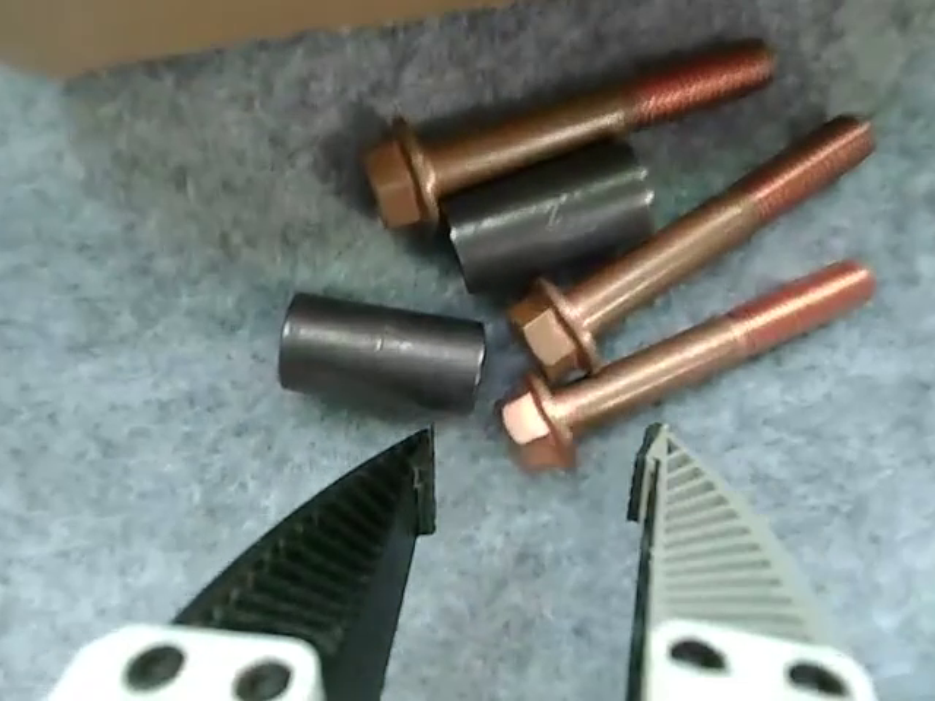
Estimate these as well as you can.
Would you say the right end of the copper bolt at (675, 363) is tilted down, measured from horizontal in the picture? No
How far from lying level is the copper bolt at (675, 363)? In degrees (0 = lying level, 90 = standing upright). 8°
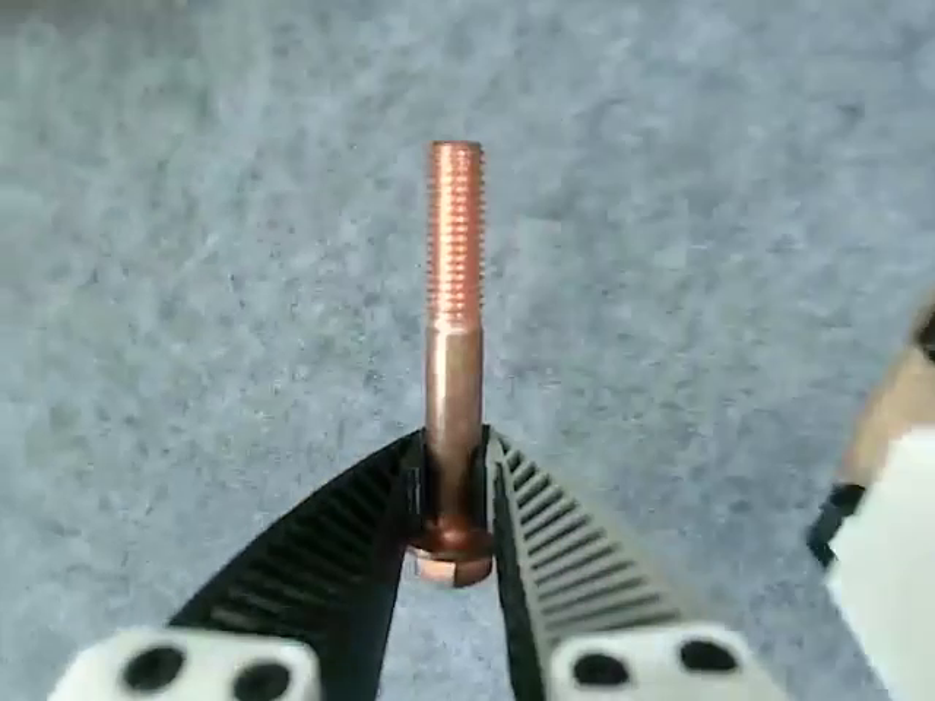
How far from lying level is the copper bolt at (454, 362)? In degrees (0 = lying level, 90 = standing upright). 16°
